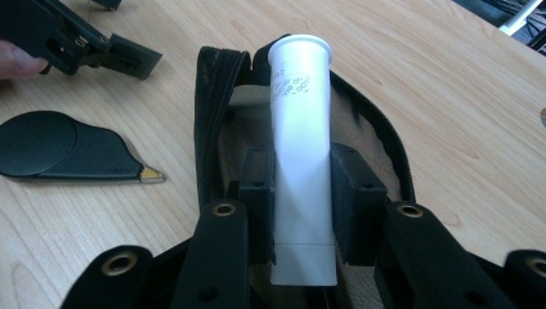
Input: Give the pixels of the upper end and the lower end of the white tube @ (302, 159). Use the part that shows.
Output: (298, 35) and (305, 286)
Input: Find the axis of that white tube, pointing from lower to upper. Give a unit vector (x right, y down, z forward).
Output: (0.00, -0.96, 0.29)
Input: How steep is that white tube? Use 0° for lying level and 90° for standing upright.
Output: 13 deg
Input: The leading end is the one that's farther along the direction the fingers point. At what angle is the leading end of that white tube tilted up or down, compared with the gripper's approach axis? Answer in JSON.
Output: {"direction": "up", "degrees": 56}
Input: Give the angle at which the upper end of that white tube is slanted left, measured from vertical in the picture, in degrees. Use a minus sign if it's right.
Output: 1
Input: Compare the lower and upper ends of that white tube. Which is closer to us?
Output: the lower end
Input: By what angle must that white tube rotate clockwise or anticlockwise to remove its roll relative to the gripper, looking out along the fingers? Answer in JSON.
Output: {"turn": "none", "degrees": 0}
